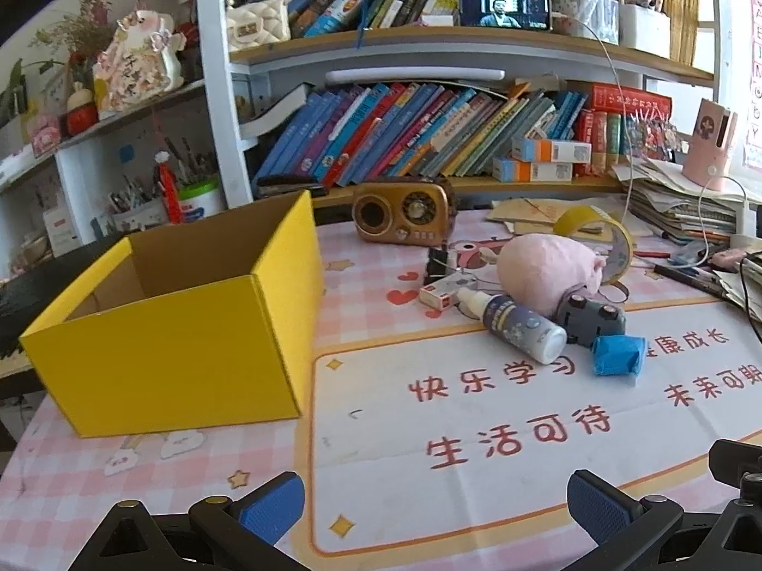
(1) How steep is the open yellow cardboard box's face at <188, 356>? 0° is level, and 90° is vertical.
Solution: 90°
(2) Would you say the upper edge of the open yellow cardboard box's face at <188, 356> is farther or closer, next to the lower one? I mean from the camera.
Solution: Closer
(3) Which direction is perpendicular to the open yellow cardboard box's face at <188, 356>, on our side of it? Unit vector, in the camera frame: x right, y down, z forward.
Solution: (0.04, 0.46, -0.89)
